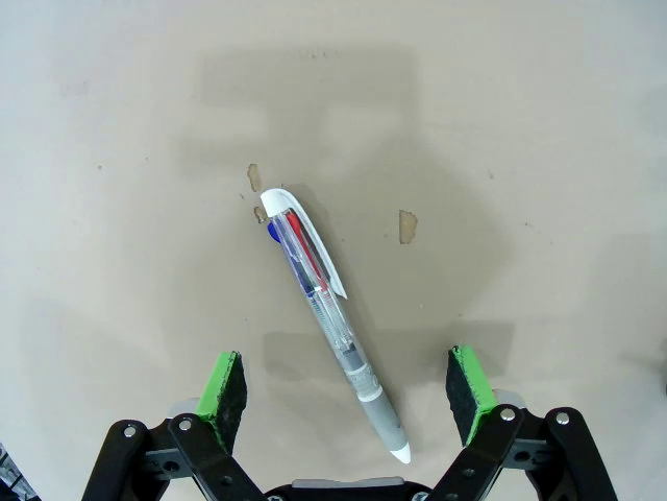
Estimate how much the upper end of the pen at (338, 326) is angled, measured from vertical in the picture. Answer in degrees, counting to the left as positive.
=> 25
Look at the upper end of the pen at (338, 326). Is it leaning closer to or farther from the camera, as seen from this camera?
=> Closer.
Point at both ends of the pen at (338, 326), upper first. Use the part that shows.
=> (274, 187) and (404, 464)
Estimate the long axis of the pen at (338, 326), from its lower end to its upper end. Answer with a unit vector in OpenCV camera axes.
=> [-0.39, -0.89, -0.22]
